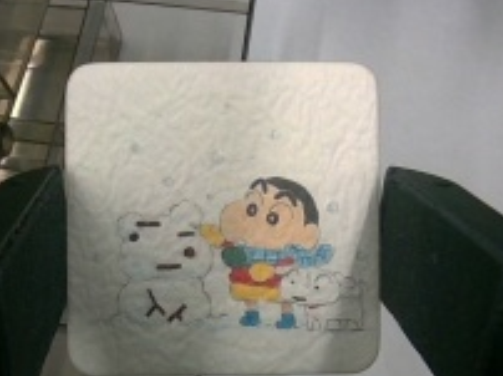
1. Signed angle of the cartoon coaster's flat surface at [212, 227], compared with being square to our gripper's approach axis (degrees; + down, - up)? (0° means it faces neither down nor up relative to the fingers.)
-19
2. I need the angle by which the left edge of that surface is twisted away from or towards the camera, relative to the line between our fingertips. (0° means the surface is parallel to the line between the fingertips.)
1° away
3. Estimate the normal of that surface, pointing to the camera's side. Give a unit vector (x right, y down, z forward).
(0.10, -0.10, -0.99)
